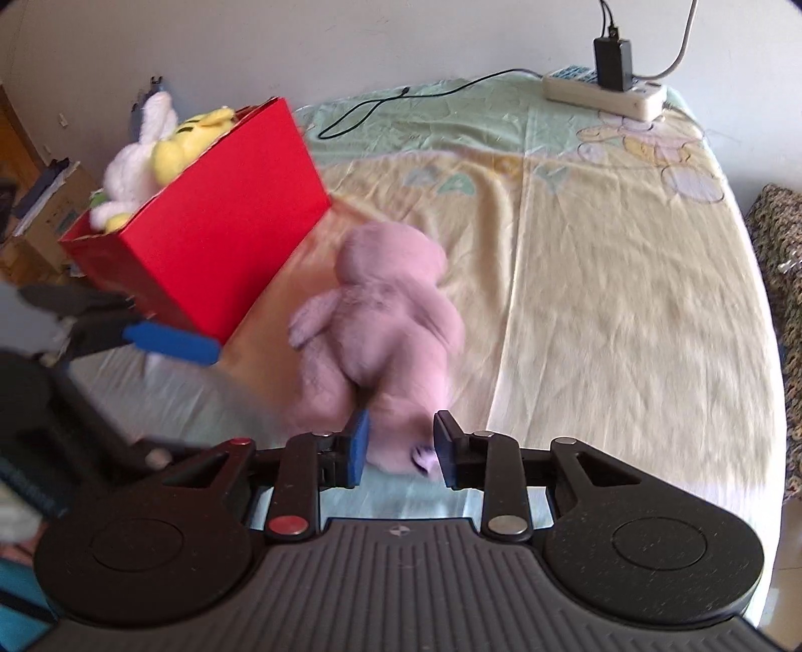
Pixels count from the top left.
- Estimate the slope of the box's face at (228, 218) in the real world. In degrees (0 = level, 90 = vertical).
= 89°
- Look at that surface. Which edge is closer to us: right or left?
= The left edge
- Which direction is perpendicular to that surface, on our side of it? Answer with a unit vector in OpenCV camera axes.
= (0.88, 0.17, -0.45)
